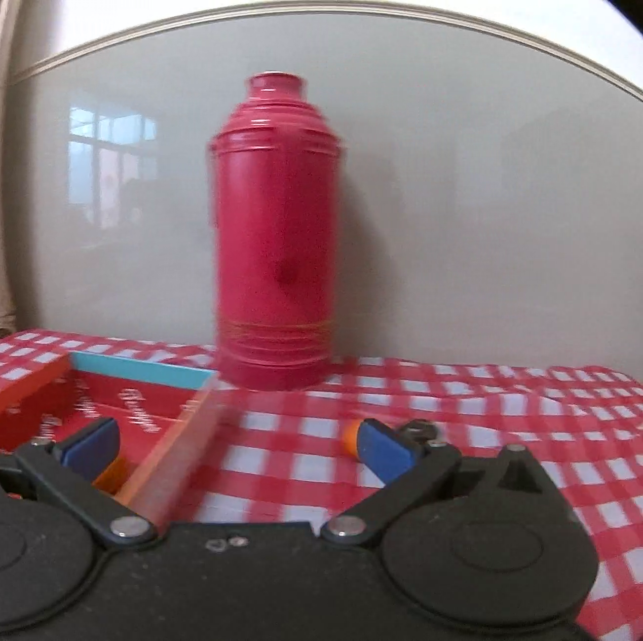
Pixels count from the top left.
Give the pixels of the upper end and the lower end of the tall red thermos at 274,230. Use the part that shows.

273,72 and 270,390

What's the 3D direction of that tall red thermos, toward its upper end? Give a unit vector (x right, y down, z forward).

(0.07, -0.95, -0.29)

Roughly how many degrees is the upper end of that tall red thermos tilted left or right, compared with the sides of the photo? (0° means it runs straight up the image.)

1 degree right

